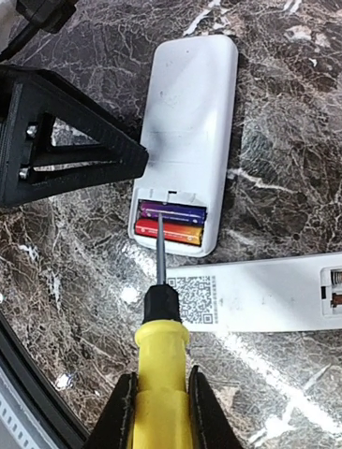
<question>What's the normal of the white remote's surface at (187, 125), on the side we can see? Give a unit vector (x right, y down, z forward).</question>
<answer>[-0.48, -0.02, -0.88]</answer>
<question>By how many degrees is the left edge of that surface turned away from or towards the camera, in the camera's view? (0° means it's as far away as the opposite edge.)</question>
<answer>away from the camera by 27°</answer>
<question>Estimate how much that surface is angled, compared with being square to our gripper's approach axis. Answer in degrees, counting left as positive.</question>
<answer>33</answer>
